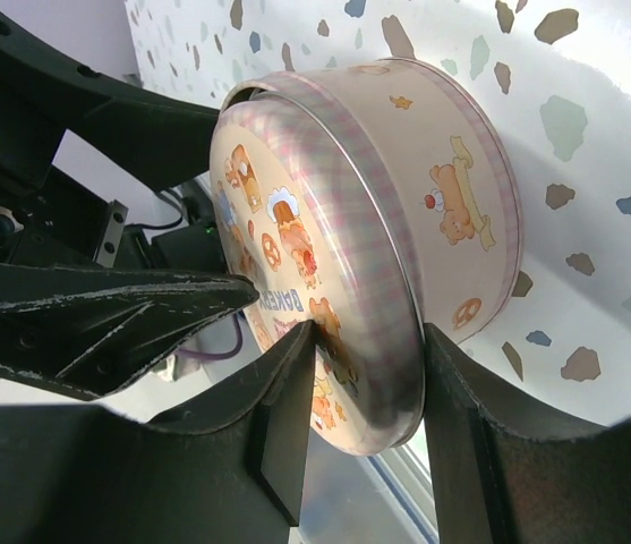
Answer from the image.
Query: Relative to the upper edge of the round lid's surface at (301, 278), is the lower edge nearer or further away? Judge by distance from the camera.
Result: Further away.
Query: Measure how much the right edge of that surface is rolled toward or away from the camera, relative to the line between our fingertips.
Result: Toward the camera by 53°.
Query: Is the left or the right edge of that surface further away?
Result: The left edge.
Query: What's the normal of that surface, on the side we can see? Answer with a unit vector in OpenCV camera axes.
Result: [-0.85, 0.32, -0.41]
